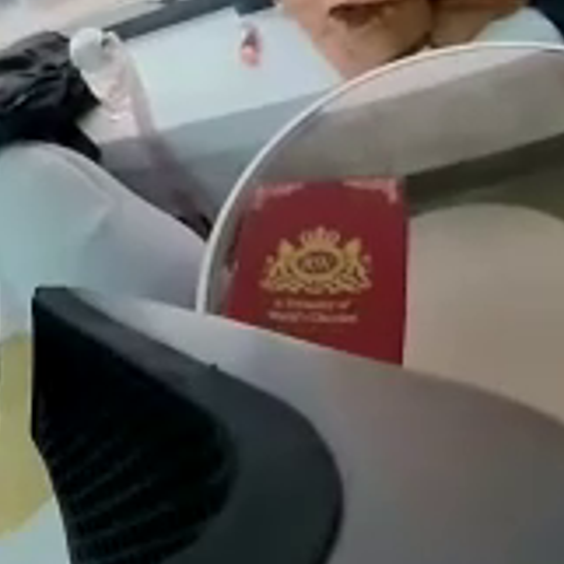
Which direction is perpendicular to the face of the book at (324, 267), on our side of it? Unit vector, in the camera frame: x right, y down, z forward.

x=-0.25, y=-0.43, z=-0.87

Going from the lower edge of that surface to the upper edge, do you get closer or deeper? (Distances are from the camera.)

Deeper.

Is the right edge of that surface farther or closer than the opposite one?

Closer.

